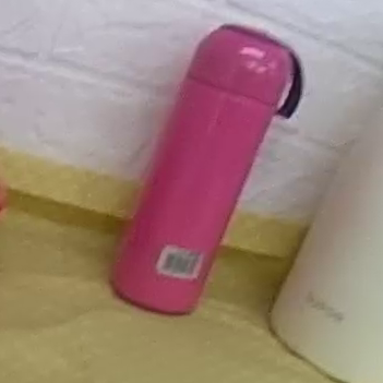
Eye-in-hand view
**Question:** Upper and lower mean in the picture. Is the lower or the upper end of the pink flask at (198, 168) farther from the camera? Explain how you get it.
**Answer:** Ends: upper (254, 30); lower (147, 308)
Axis, lower to upper (right, down, forward): x=0.33, y=-0.93, z=-0.18
Result: Lower.

